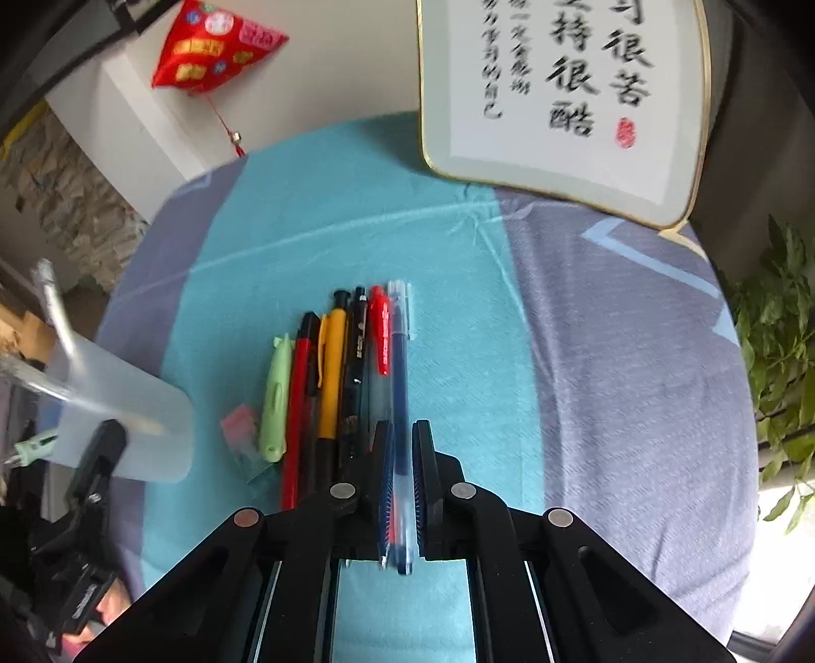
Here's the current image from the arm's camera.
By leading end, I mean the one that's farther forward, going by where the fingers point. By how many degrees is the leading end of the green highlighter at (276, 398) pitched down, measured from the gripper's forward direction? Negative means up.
-45
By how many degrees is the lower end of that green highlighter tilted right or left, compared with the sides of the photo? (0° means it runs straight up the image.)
7° left
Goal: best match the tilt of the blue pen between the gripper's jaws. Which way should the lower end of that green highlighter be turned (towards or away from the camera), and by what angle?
turn it 4° away from the camera
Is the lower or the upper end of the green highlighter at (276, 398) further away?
upper
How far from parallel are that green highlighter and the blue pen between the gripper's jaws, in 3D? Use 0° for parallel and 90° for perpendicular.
5°
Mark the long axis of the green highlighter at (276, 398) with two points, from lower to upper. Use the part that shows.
(270, 462) and (286, 334)
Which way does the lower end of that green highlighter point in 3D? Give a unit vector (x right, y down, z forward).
[0.05, 0.84, -0.54]
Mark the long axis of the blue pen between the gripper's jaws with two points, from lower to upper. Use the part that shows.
(406, 574) and (397, 281)
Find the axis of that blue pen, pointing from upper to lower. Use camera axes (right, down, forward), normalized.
[0.03, 0.88, -0.48]
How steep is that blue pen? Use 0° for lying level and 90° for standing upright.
2°
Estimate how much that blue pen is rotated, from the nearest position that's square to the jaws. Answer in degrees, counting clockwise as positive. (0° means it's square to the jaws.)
-2
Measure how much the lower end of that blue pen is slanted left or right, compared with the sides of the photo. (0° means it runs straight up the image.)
2° right
